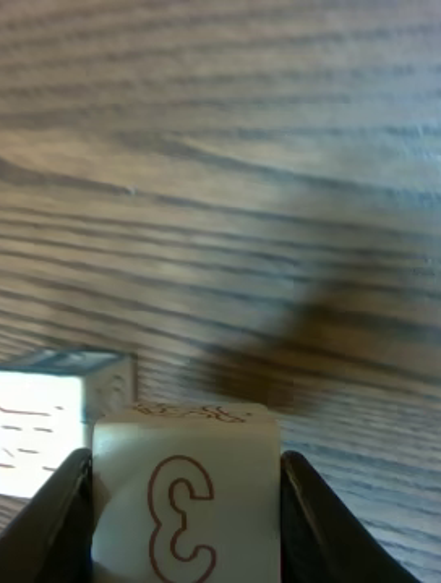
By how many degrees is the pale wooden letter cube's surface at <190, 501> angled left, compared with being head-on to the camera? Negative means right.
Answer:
0
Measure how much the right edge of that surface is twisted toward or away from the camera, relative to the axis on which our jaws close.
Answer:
0 degrees
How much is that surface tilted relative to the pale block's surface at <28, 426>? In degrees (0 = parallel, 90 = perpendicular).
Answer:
19 degrees
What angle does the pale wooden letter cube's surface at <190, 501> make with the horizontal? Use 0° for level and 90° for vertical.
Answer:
19 degrees
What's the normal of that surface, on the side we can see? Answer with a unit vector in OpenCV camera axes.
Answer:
(0.06, -0.10, -0.99)
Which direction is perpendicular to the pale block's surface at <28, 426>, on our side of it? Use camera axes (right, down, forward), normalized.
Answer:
(-0.23, 0.08, -0.97)
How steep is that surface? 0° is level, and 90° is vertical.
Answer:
1 degree
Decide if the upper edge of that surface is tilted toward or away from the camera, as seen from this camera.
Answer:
Toward
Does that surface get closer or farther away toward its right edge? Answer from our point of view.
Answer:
Closer
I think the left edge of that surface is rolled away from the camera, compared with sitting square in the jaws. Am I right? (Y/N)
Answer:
Y
